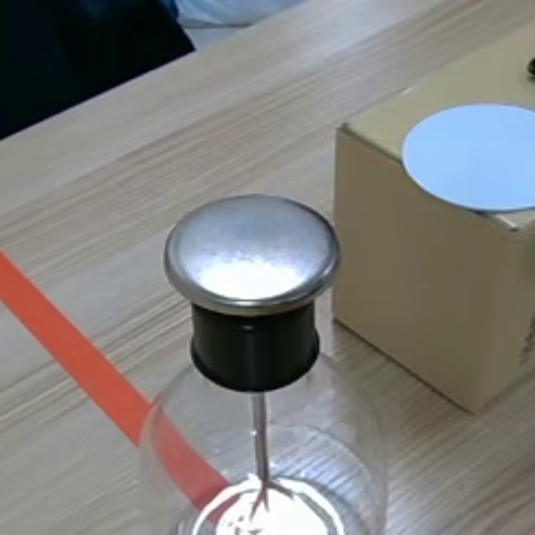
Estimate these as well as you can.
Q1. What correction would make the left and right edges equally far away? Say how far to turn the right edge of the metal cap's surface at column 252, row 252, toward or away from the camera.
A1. turn it 2 deg away from the camera

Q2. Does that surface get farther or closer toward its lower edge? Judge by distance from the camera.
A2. closer

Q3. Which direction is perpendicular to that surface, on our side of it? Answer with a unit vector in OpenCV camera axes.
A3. x=-0.01, y=-0.75, z=-0.66

